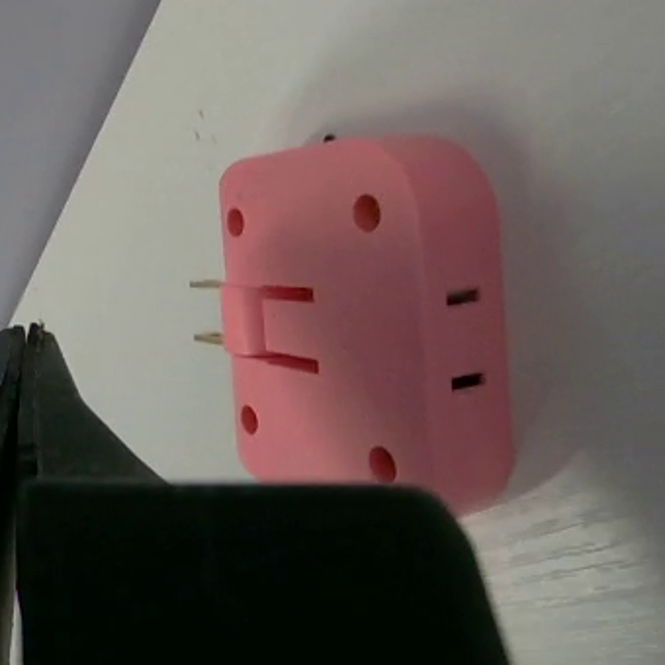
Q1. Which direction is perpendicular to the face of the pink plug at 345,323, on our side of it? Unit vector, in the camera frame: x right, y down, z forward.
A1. [-0.76, 0.16, -0.64]

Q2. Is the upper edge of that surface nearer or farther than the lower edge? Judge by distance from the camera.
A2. nearer

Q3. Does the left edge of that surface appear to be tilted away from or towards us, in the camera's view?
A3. away

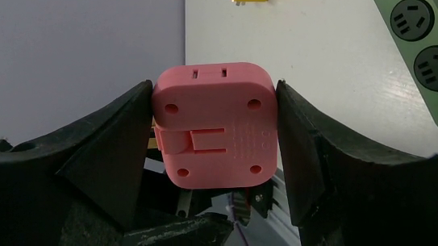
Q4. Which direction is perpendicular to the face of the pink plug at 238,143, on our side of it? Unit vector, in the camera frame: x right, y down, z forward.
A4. [-0.02, 0.66, -0.75]

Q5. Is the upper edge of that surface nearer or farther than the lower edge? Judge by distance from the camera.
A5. nearer

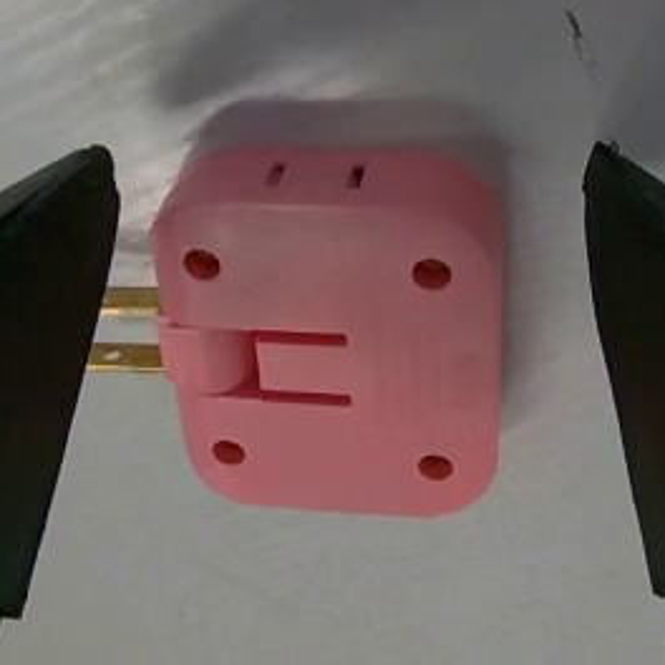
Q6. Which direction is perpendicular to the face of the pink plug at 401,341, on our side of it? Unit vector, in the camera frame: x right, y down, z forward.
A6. [-0.20, 0.63, -0.75]

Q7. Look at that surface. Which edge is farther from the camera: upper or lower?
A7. lower

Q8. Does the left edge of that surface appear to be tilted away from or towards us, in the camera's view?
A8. away

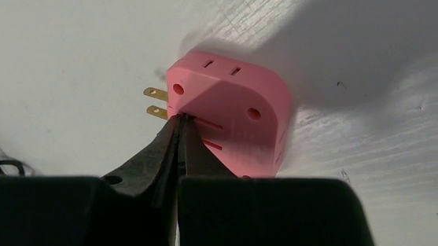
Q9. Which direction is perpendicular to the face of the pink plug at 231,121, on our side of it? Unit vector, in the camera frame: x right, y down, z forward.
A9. [-0.48, 0.58, -0.66]

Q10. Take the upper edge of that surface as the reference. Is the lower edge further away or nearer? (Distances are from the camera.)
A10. further away

